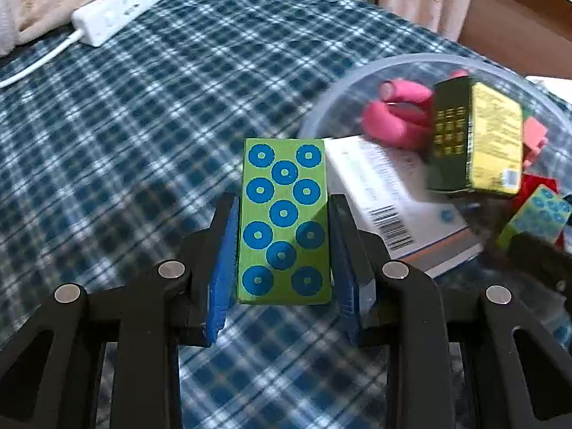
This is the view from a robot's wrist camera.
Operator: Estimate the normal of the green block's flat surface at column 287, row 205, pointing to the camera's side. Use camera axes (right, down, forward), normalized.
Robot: (0.04, -0.29, -0.96)
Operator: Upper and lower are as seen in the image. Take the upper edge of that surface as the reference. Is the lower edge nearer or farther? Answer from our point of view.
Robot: nearer
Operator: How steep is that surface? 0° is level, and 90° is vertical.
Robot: 11 degrees
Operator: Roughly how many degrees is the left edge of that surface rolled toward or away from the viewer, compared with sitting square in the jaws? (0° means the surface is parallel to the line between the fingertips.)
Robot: 1 degree toward
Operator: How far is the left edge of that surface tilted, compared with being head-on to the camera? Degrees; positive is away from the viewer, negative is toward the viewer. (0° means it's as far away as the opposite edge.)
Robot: -2
